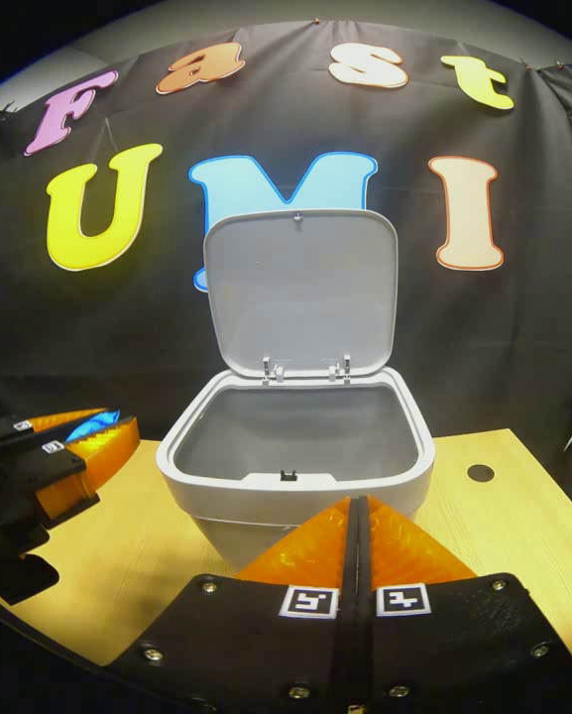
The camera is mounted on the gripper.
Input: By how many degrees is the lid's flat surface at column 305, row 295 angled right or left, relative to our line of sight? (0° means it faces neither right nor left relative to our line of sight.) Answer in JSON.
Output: {"direction": "left", "degrees": 2}
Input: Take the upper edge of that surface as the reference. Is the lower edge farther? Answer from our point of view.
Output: yep
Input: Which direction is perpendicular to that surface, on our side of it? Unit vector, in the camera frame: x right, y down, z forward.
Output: x=-0.09, y=0.44, z=-0.90
